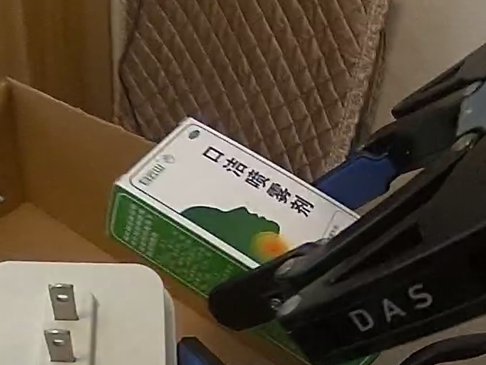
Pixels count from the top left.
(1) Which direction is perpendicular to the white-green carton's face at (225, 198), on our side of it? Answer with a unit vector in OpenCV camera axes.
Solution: (0.27, -0.69, -0.67)
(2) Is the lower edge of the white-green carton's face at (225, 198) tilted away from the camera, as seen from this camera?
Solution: No
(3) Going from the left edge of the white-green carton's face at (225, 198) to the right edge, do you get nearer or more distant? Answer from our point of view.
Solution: More distant
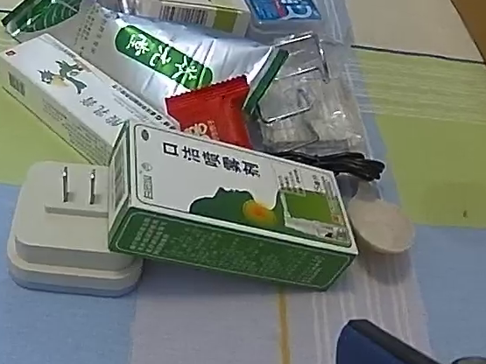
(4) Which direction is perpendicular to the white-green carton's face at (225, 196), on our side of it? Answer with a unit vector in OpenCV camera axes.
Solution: (0.44, -0.64, -0.62)
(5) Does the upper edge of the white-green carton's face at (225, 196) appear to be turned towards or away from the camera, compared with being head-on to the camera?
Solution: Away
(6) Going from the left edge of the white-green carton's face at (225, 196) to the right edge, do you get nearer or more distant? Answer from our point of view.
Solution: More distant
